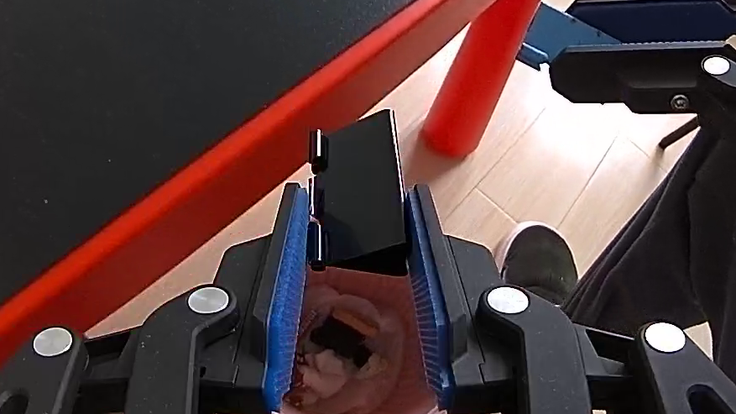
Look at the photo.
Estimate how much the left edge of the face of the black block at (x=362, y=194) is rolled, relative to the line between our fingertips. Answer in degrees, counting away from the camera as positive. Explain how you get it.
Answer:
Normal (right, down, forward): [-0.35, -0.46, -0.81]
Line between the fingertips: [1.00, 0.00, 0.03]
Result: 22
